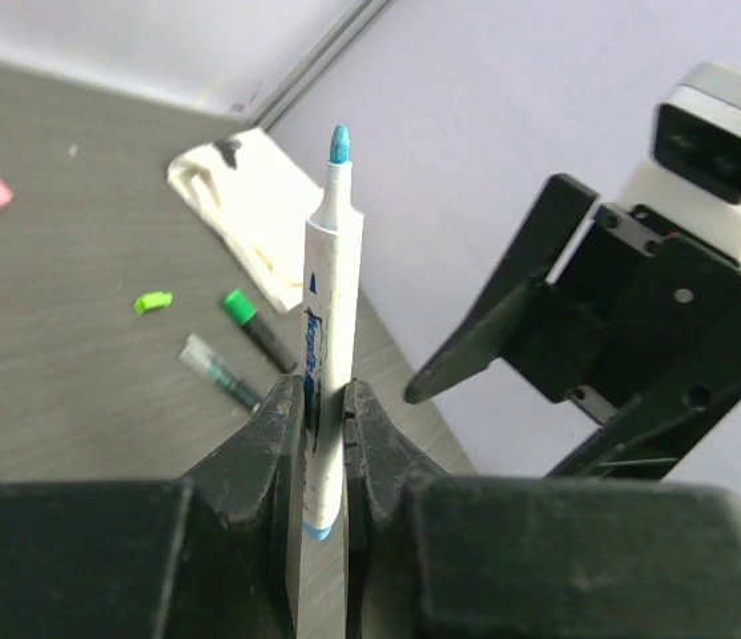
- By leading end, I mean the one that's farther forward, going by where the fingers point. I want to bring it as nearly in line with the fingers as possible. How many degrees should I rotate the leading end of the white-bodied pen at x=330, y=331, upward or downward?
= Turn it down by 66 degrees.
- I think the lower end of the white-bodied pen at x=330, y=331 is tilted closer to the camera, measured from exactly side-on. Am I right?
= No.
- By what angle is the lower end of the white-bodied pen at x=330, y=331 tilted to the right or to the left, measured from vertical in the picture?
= Left by 3 degrees.
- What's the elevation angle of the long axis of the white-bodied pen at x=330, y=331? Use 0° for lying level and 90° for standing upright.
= 47 degrees.
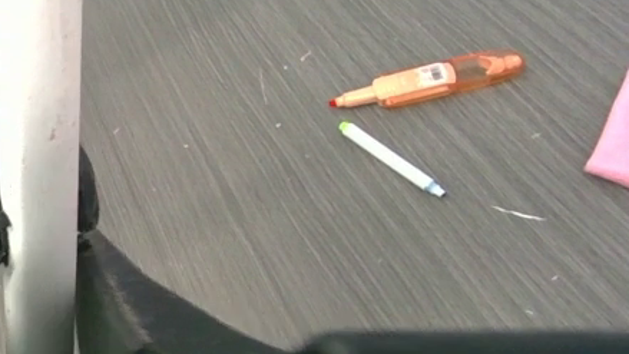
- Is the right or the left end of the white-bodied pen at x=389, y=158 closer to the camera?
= Right.
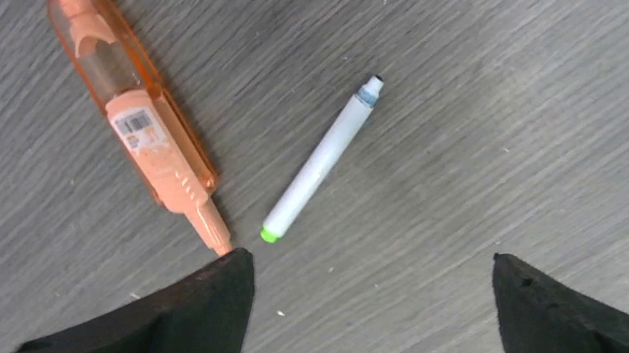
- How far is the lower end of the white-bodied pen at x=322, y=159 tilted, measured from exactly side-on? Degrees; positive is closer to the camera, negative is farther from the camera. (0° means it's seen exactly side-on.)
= -23
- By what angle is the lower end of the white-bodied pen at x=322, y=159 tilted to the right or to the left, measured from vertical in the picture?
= Left by 35 degrees.
